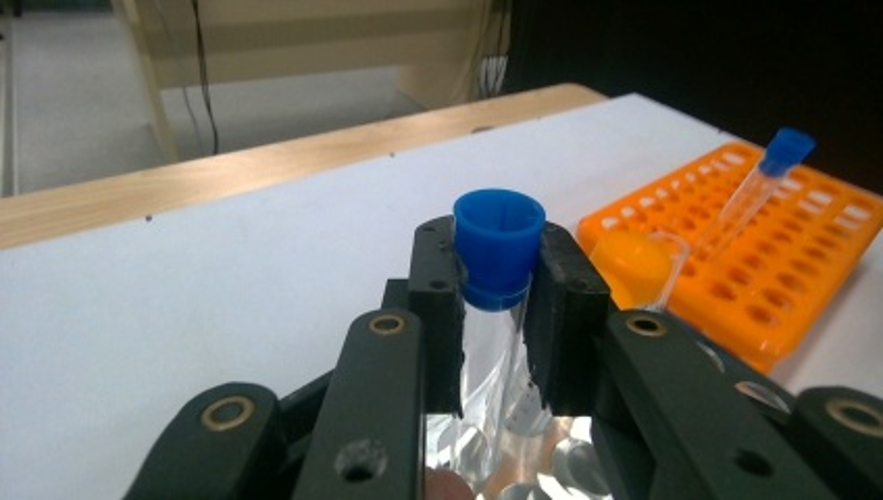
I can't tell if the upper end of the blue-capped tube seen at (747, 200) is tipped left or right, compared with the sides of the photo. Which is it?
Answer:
Right.
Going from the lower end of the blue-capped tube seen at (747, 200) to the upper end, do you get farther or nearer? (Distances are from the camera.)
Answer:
Nearer.
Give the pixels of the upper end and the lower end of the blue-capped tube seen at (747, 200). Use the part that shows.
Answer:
(801, 133) and (700, 259)
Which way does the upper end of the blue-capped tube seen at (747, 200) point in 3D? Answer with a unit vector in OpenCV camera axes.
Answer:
[0.11, -0.67, -0.73]
